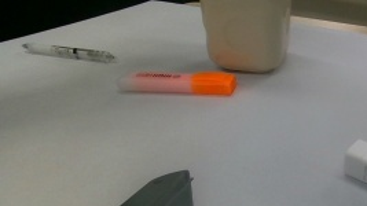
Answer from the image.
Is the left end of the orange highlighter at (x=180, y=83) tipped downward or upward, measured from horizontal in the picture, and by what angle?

2° upward

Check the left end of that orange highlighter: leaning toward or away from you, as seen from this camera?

Away from me

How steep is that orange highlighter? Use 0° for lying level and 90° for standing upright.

0°

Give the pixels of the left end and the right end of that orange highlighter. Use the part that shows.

(x=118, y=81) and (x=235, y=84)

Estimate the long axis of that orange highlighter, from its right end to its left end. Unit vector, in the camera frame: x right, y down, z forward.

[-0.90, -0.01, 0.44]

